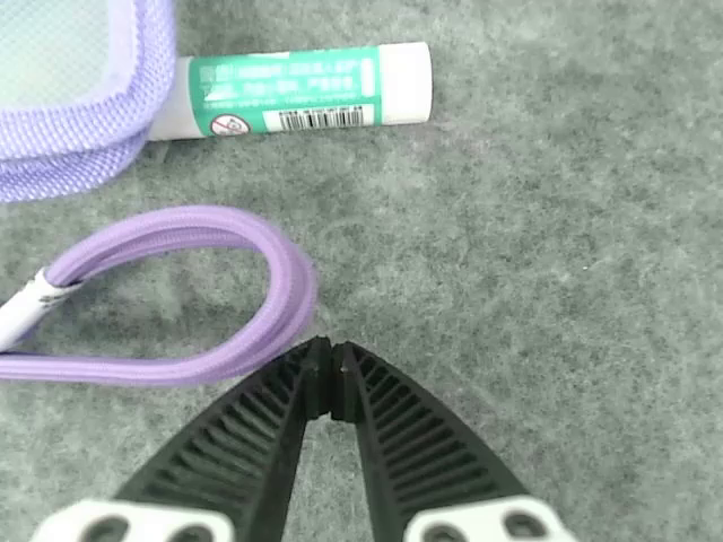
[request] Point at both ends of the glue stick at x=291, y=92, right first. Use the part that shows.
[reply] x=432, y=80 and x=141, y=104
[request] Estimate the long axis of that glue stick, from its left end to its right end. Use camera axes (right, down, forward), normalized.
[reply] x=1.00, y=-0.08, z=-0.03
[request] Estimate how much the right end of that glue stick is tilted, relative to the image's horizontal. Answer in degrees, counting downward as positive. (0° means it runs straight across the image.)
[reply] -5
